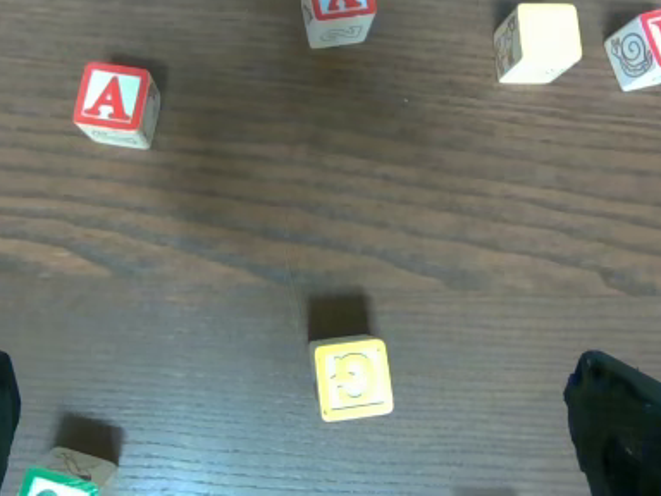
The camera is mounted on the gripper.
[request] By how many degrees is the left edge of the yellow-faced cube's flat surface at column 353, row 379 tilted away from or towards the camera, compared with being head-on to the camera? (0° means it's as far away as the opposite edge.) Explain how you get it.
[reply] Normal (right, down, forward): [0.12, -0.08, -0.99]
Result: towards by 9°
